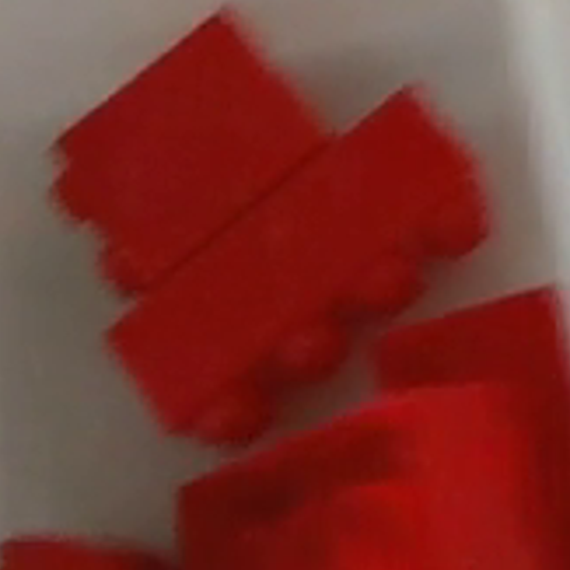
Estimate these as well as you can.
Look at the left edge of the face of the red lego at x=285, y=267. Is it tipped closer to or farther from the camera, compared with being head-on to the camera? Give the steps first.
Normal (right, down, forward): (-0.19, -0.10, -0.98)
Result: Farther.

